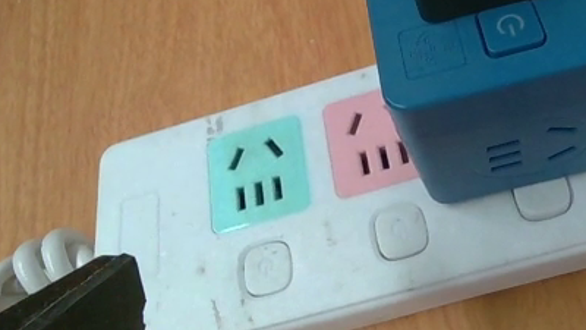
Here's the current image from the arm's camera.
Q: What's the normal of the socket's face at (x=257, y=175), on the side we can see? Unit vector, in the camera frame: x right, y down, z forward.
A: x=-0.36, y=-0.35, z=-0.86
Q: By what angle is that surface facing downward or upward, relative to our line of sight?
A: 22° up
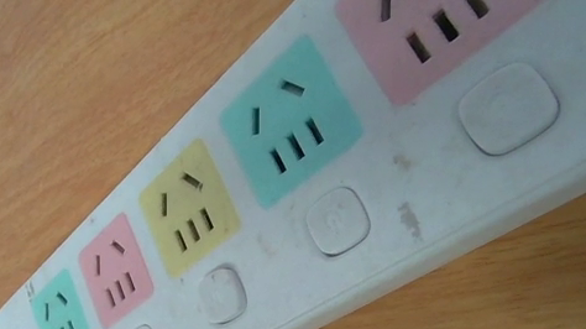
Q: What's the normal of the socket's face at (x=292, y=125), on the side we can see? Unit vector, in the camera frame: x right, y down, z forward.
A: x=-0.50, y=-0.16, z=-0.85
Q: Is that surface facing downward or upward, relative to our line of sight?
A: up
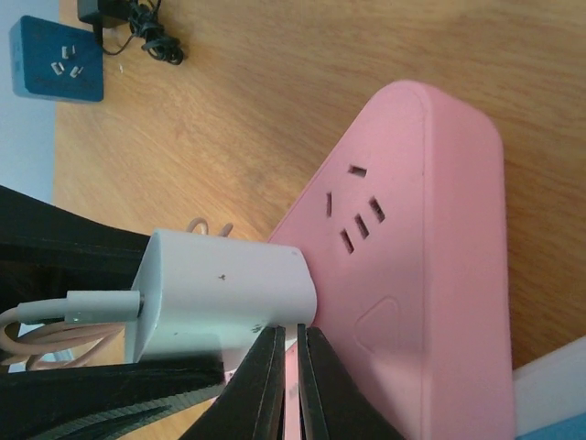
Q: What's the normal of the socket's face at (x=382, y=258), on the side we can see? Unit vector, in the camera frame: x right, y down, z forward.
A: x=-0.82, y=-0.18, z=-0.54
